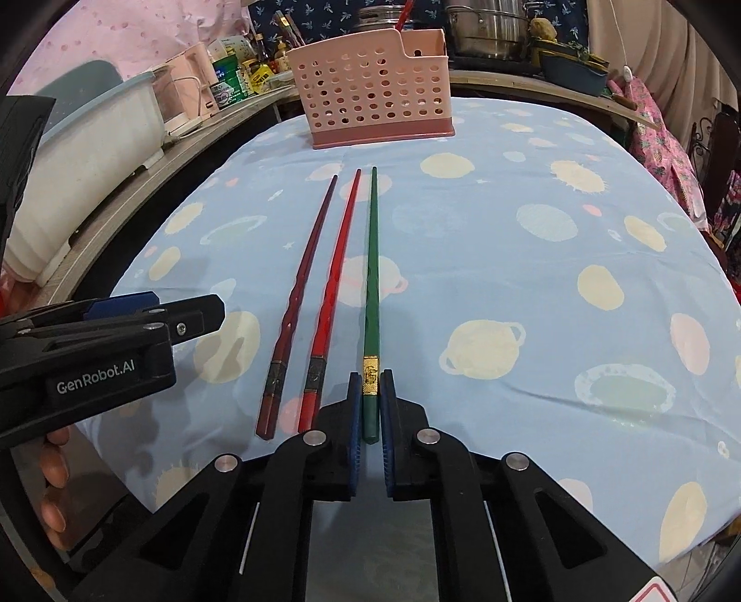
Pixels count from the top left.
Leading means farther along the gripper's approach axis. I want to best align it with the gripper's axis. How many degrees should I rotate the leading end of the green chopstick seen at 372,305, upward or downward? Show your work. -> Ends: upper 374,166; lower 370,444
Axis, lower to upper (right, down, forward): (0.01, -0.76, 0.65)
Fingers: (0.00, -0.22, 0.97)
Result: Turn it 37° downward.
